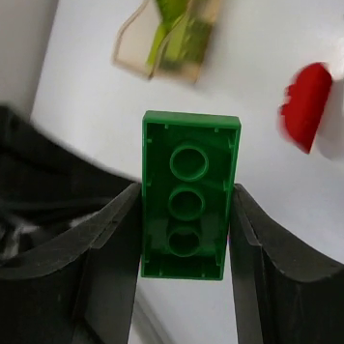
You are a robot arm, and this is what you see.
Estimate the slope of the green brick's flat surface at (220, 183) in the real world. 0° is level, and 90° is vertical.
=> 51°
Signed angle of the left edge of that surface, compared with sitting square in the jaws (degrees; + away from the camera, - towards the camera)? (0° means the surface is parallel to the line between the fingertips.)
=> -2
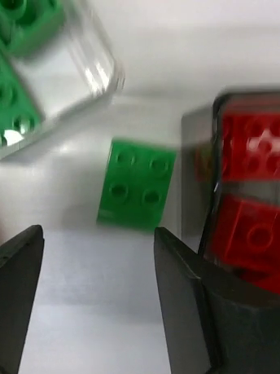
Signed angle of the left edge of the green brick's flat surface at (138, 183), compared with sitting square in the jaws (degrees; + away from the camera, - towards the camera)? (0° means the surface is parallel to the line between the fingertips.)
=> -1
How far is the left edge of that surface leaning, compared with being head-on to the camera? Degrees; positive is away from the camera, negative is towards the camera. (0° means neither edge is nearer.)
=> -5
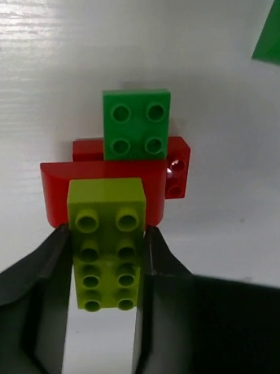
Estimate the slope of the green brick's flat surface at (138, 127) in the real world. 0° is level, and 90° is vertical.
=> 3°
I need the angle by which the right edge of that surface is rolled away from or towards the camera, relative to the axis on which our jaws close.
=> away from the camera by 2°
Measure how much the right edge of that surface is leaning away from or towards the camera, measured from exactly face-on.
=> away from the camera by 6°
